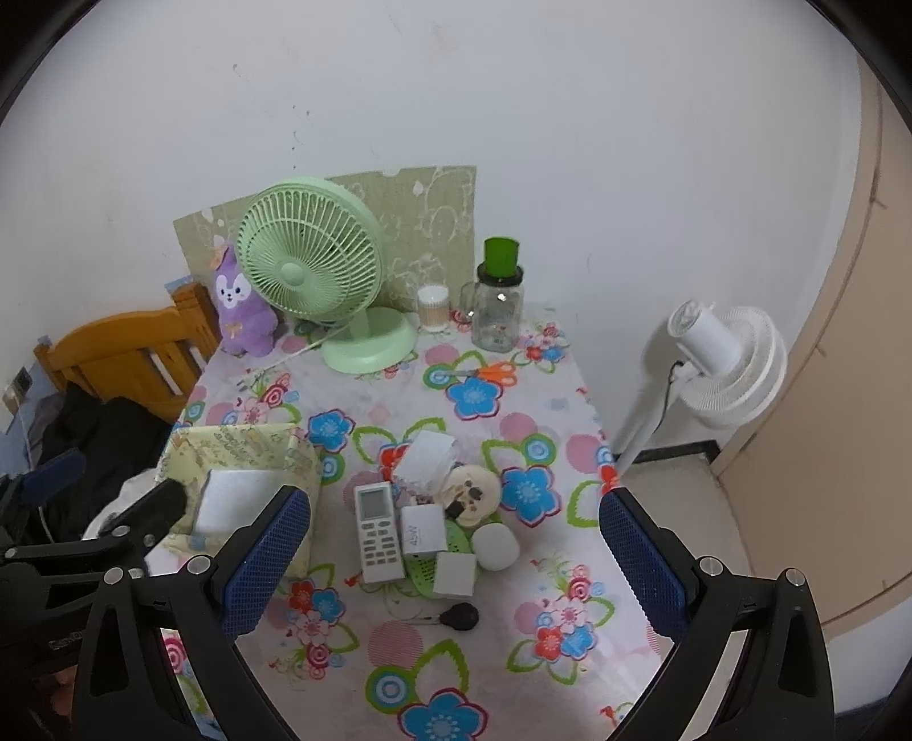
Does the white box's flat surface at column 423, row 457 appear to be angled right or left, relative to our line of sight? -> Left
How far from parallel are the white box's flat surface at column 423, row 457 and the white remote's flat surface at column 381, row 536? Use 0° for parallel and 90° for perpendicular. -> 6°
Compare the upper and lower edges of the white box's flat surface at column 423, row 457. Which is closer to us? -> The lower edge
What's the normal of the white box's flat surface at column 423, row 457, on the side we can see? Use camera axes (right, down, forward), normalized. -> (-0.11, -0.75, -0.66)
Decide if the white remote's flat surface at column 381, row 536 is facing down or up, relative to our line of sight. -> Up
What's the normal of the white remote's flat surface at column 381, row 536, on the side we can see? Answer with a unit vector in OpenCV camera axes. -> (-0.02, -0.73, -0.69)
